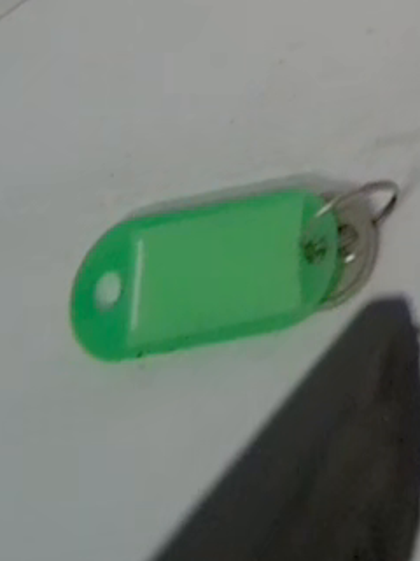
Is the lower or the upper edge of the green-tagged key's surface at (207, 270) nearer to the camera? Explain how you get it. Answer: Normal (right, down, forward): [-0.45, -0.12, -0.88]
Result: lower
